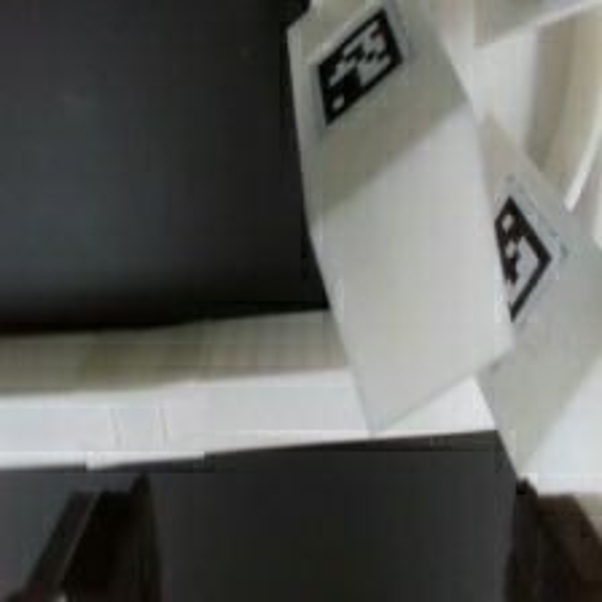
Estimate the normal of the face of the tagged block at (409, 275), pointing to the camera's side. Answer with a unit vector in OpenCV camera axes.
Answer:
x=-0.01, y=0.45, z=-0.89
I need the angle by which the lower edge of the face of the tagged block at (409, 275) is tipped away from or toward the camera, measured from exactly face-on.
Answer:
26 degrees away from the camera
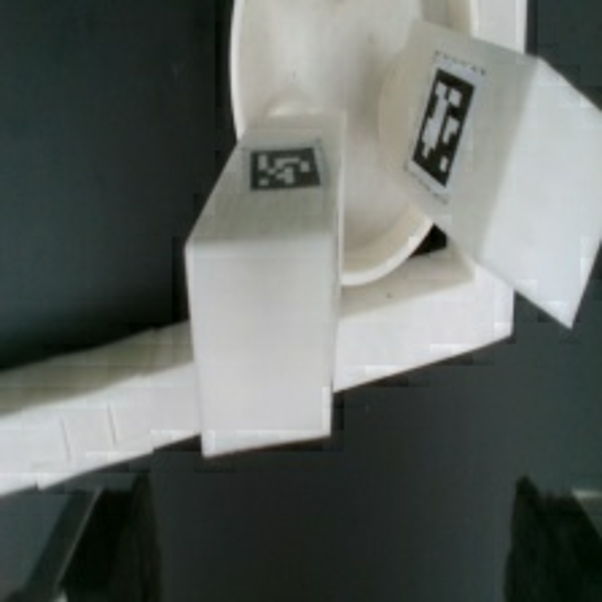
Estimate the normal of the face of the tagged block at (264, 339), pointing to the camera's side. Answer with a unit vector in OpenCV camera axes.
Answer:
x=0.10, y=0.47, z=-0.88
